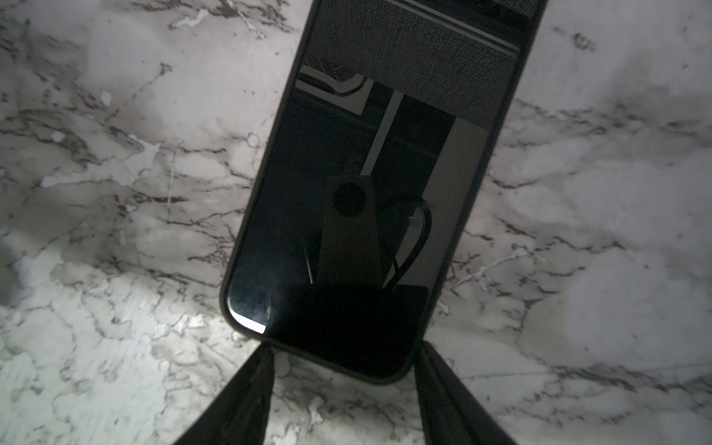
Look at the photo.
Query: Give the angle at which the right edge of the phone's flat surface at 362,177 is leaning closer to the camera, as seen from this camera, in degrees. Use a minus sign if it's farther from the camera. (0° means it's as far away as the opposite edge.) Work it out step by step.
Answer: Normal (right, down, forward): (0.02, 0.06, -1.00)
Result: -3
